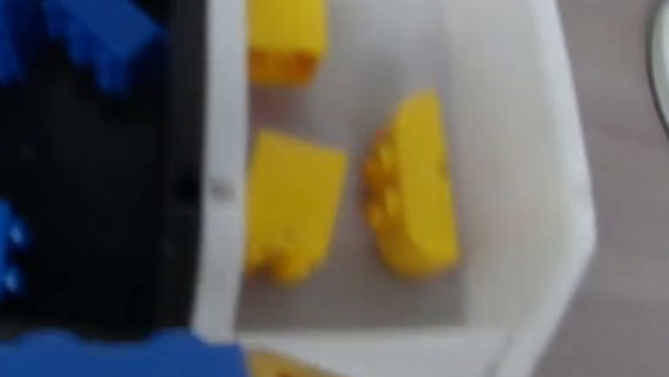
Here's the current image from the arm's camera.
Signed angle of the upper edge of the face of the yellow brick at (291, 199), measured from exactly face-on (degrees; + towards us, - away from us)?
-15

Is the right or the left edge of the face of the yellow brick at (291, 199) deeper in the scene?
right

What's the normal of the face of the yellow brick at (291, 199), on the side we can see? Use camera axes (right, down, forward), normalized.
(0.30, -0.26, -0.92)

